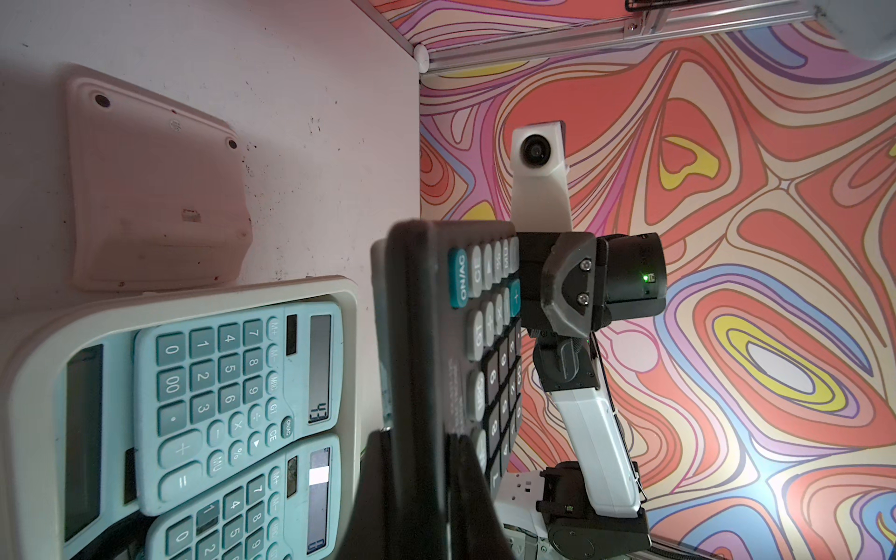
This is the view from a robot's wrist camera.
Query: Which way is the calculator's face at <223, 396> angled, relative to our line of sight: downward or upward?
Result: downward
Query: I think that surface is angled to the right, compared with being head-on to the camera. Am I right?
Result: yes
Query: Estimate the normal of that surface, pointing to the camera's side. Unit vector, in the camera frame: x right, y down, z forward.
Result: (0.87, 0.10, -0.48)
